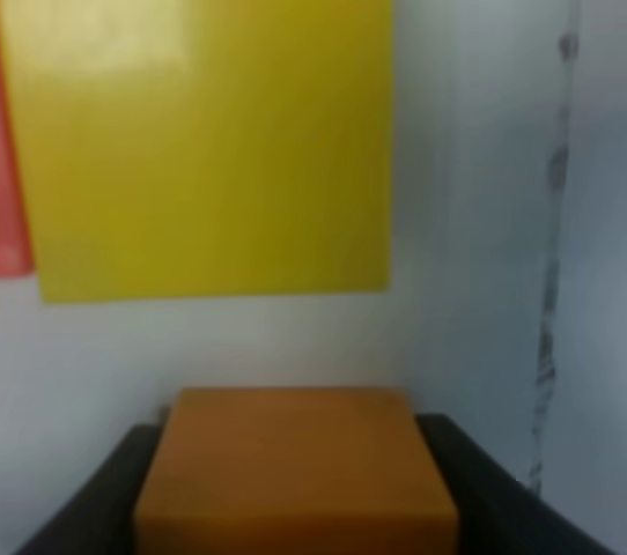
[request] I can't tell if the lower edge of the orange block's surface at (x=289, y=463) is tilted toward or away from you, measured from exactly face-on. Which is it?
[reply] toward
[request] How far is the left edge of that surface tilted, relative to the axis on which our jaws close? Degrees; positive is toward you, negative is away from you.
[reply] 0
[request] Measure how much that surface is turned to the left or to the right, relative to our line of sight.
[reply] right by 4 degrees
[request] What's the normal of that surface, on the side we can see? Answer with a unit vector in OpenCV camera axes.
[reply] x=0.05, y=-0.93, z=-0.35
